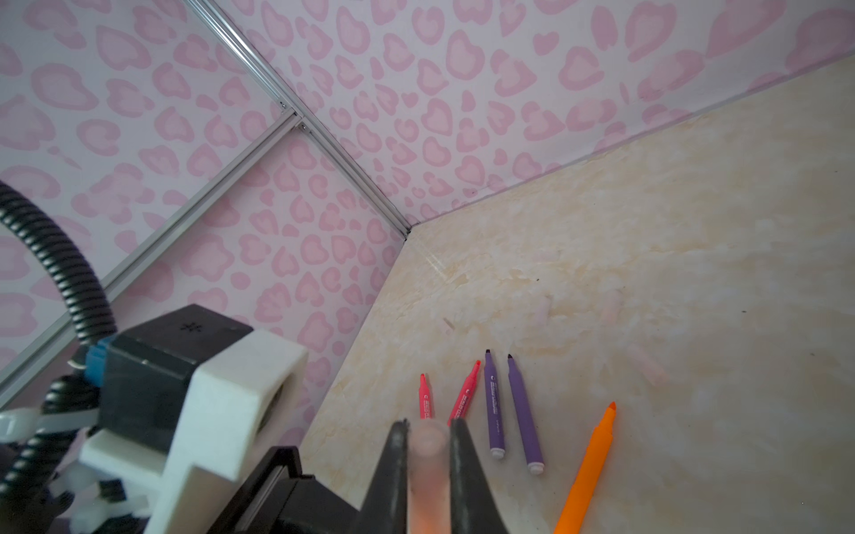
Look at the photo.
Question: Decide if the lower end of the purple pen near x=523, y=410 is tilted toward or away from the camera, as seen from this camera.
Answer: toward

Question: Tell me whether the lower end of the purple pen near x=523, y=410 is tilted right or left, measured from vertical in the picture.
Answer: right

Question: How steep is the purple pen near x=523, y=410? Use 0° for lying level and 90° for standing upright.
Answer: 1°

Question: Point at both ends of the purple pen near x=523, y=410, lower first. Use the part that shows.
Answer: x=538, y=474 and x=509, y=354

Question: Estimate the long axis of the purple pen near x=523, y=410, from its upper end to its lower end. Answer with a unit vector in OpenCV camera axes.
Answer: (-0.01, 0.60, -0.80)

